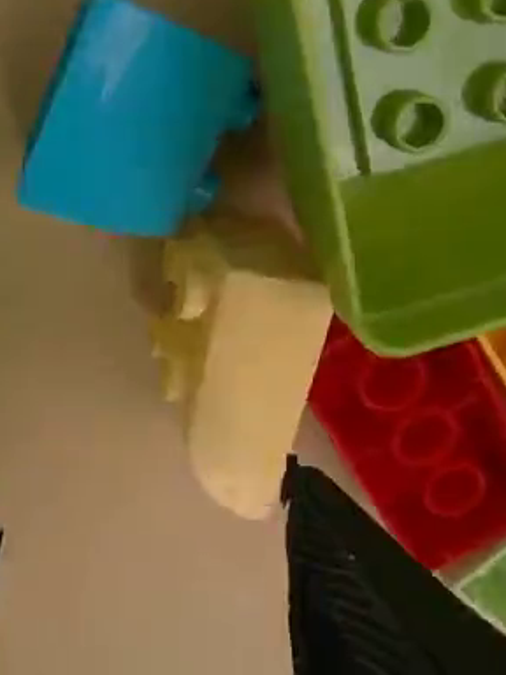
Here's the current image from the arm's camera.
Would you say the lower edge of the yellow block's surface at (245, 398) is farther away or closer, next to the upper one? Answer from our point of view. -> Farther away.
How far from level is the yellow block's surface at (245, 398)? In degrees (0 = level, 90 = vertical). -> 2°.
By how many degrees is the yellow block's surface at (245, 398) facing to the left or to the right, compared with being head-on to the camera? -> 13° right.
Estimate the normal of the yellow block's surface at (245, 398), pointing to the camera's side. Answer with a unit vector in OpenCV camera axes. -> (0.20, 0.48, -0.86)
